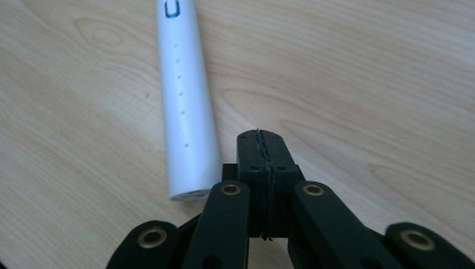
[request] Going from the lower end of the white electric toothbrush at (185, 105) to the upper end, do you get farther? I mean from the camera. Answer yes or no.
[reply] yes
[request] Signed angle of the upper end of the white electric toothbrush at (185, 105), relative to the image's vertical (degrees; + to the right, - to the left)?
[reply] -6
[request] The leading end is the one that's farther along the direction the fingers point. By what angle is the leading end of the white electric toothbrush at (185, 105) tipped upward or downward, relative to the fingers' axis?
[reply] upward by 57 degrees
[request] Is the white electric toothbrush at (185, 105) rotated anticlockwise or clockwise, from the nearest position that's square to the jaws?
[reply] anticlockwise
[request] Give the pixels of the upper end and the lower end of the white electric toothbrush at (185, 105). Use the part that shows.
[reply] (174, 0) and (196, 199)
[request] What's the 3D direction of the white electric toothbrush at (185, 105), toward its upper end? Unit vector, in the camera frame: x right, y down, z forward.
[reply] x=-0.16, y=-0.95, z=0.26
